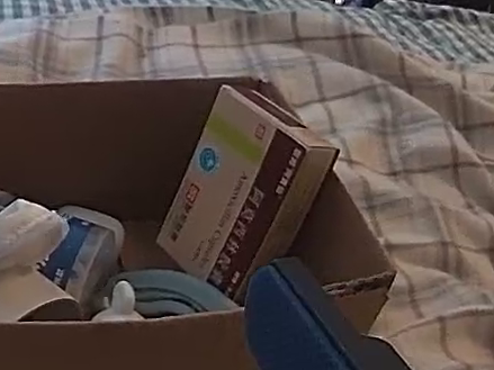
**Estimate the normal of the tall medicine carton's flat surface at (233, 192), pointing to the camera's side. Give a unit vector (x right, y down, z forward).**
[-0.68, -0.02, -0.74]

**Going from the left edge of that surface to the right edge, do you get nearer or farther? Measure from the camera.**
Nearer

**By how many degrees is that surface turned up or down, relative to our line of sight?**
1° up

